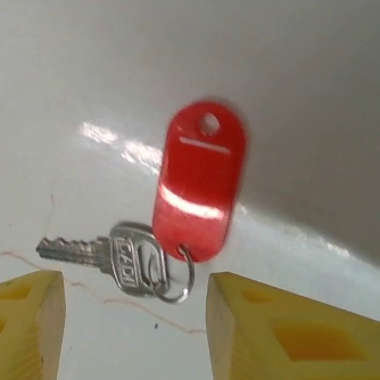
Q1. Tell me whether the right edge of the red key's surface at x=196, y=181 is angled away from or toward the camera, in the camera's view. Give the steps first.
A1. Normal (right, down, forward): [-0.34, 0.32, -0.89]
Result: toward

